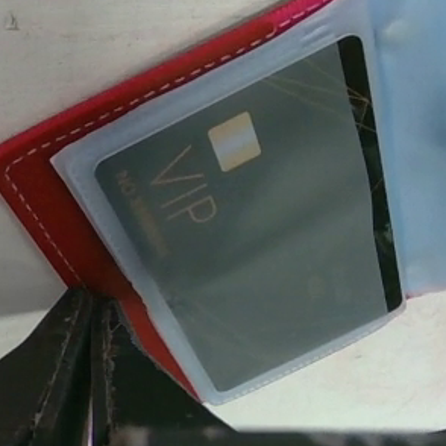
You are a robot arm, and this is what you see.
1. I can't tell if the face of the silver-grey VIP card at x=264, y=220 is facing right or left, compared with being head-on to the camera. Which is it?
Right
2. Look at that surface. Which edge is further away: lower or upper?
Lower
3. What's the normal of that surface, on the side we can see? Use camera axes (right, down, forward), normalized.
(0.39, 0.57, -0.72)
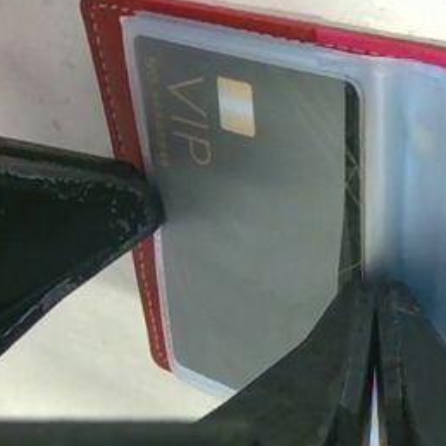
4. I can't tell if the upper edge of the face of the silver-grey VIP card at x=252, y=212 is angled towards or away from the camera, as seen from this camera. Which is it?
Towards
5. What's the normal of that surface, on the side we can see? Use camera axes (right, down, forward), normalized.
(-0.64, 0.43, -0.64)
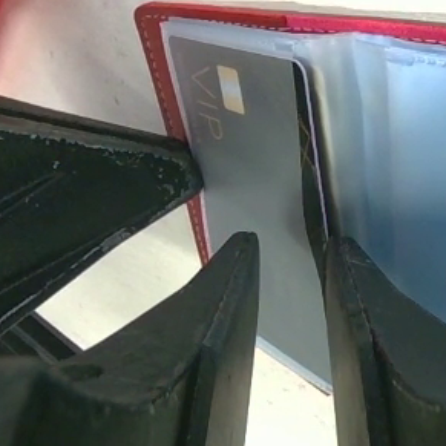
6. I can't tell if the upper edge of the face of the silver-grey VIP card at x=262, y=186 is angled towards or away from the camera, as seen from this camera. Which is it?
Towards
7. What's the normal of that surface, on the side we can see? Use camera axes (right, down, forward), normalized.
(-0.77, 0.42, -0.48)
